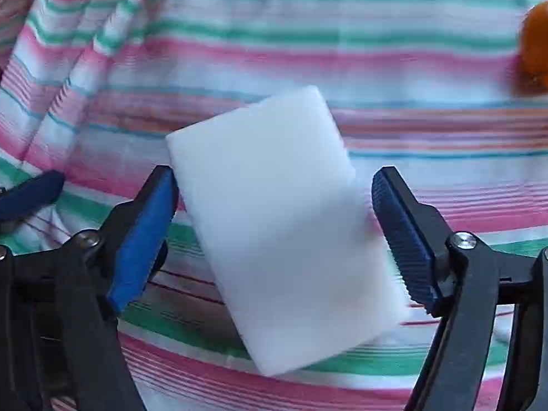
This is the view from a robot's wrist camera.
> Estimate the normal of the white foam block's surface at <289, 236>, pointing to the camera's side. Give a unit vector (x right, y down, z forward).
(0.02, 0.00, -1.00)
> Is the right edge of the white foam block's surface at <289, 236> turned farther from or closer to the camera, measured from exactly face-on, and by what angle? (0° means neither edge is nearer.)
3 deg farther
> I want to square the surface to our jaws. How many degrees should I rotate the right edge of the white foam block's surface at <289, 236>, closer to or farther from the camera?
turn it 1 deg closer to the camera
